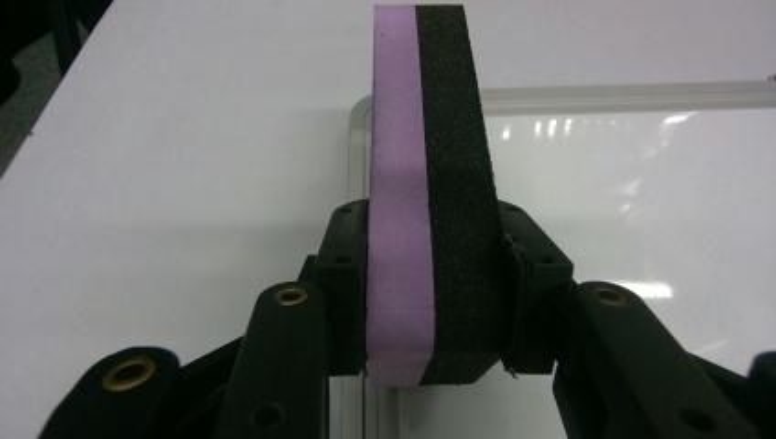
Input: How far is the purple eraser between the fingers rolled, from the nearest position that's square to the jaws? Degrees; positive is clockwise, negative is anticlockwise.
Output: 0
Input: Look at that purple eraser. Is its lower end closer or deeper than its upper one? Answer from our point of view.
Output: Closer.
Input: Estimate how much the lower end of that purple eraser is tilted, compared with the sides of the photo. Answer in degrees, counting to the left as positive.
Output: -1
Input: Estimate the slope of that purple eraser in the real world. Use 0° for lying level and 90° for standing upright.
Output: 10 degrees.
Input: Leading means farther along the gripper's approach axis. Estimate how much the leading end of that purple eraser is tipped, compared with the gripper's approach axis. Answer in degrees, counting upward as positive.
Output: 50
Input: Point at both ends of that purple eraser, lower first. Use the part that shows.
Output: (403, 385) and (397, 5)
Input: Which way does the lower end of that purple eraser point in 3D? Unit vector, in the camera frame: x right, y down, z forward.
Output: x=0.00, y=0.93, z=-0.38
